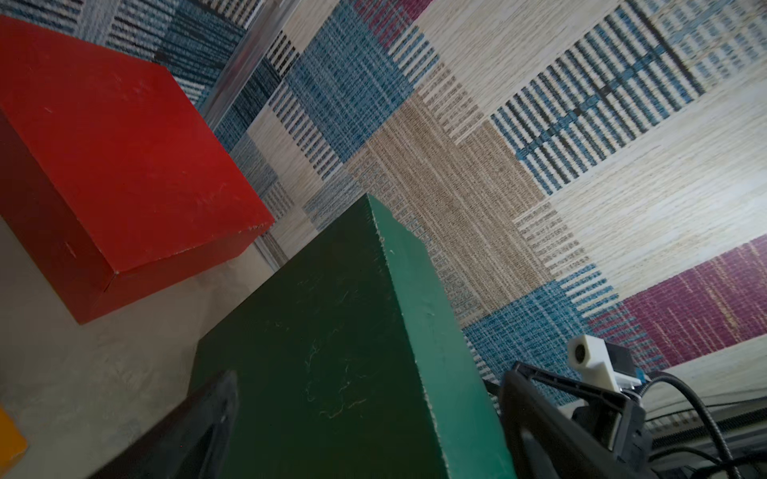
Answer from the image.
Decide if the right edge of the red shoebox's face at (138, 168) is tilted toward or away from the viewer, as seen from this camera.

away

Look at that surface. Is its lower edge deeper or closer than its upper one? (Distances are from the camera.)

closer

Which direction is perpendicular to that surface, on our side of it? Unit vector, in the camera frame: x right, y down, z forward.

(0.75, -0.56, -0.35)

